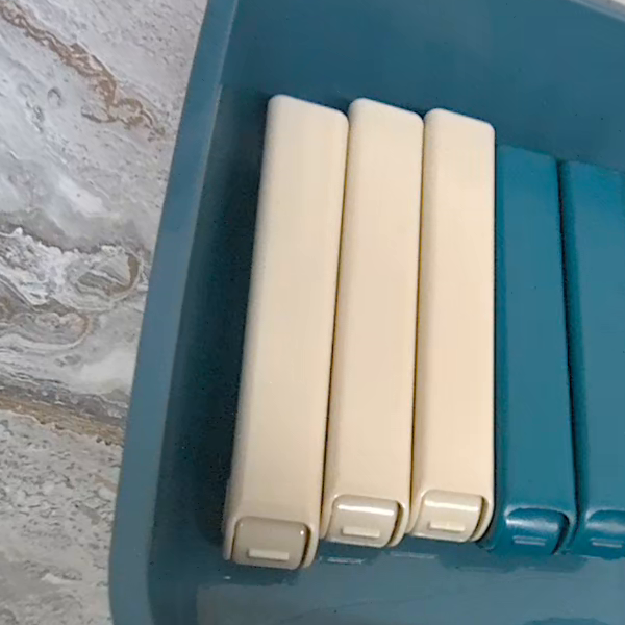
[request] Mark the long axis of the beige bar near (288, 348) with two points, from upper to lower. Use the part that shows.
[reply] (313, 102) and (266, 567)
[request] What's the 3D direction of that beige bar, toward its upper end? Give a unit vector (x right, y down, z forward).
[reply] (0.11, -0.88, 0.46)
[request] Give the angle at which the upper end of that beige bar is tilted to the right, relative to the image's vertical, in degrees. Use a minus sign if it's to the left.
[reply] 6
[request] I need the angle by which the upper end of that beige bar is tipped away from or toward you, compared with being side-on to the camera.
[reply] Away from me by 27 degrees
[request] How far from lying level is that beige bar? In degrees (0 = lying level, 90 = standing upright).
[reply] 3 degrees
